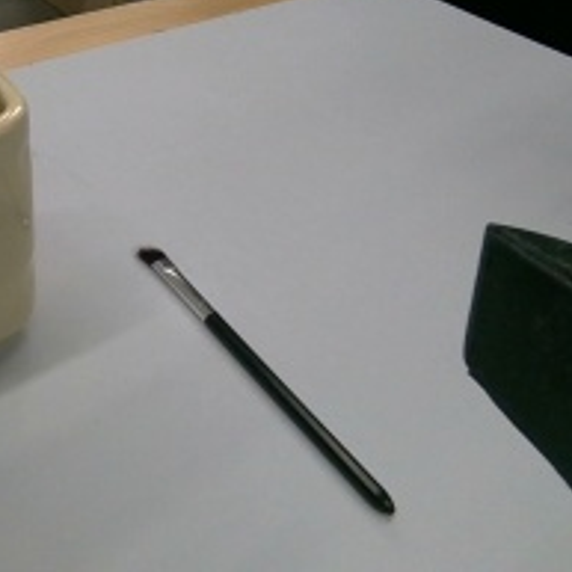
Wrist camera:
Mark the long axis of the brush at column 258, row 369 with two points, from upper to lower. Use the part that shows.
column 143, row 245 and column 392, row 514
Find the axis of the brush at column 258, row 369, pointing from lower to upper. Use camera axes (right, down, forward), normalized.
(-0.66, -0.62, 0.42)
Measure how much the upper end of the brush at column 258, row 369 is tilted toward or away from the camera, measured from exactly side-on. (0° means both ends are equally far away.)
23 degrees away
